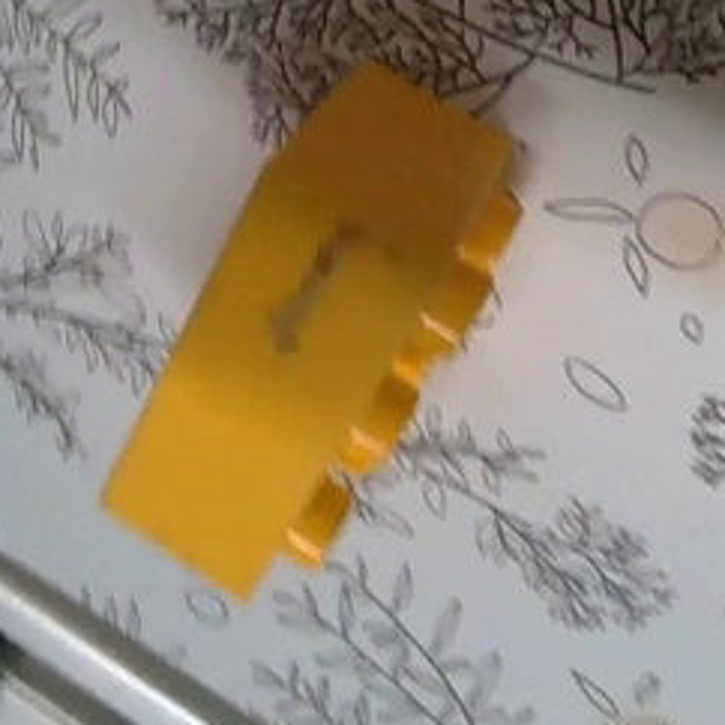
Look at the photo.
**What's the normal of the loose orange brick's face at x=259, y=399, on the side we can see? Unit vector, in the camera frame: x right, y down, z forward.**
x=-0.28, y=0.52, z=-0.80

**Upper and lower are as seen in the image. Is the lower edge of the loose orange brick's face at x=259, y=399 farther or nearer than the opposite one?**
Farther

